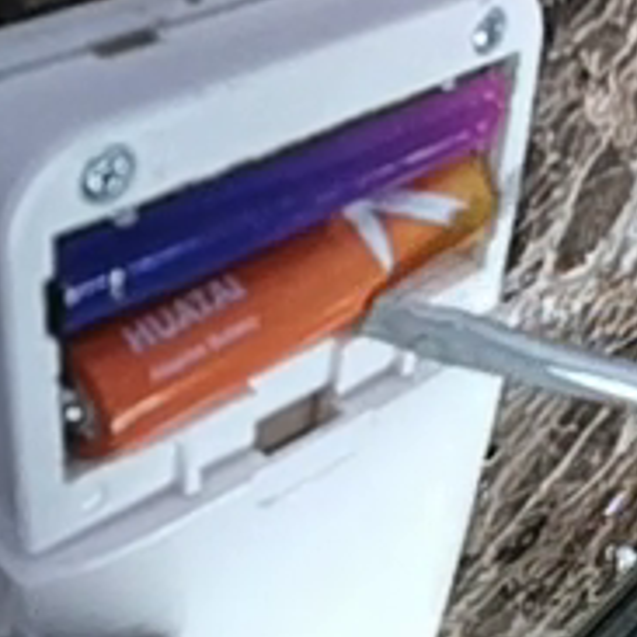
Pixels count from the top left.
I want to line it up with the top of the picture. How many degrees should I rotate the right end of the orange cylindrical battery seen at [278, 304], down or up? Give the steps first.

Ends: right [496, 180]; left [57, 419]
Result: Turn it 29° down

